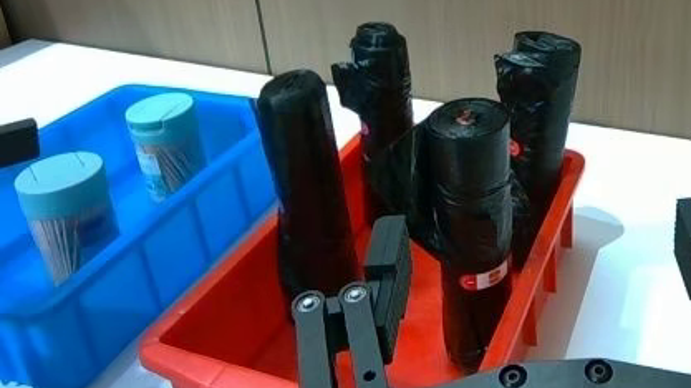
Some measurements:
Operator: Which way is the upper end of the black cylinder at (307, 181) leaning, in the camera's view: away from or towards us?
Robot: towards
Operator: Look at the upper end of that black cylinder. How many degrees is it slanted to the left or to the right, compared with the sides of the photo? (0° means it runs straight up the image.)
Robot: left by 8°
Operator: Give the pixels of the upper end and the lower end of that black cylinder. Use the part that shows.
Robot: (291, 71) and (323, 296)
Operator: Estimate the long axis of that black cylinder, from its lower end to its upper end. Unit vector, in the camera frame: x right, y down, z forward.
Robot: (-0.13, -0.84, -0.53)
